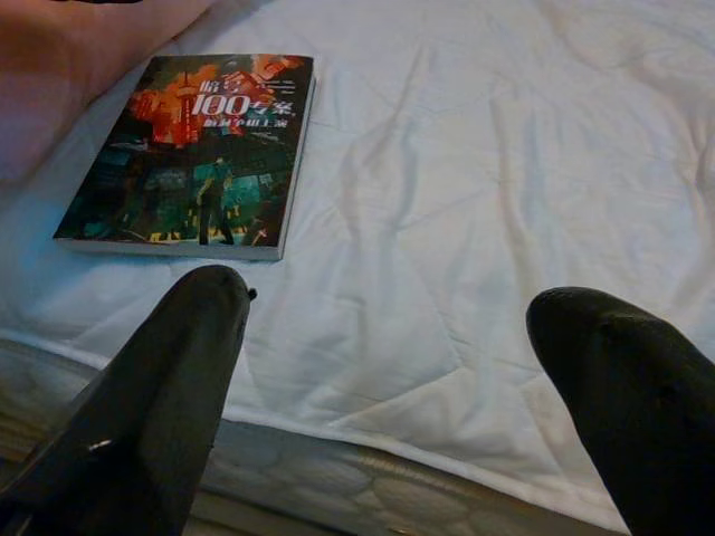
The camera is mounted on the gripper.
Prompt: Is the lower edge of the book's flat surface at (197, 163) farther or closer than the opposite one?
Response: Closer

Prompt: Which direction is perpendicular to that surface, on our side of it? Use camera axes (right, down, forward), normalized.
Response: [-0.02, -0.54, -0.84]

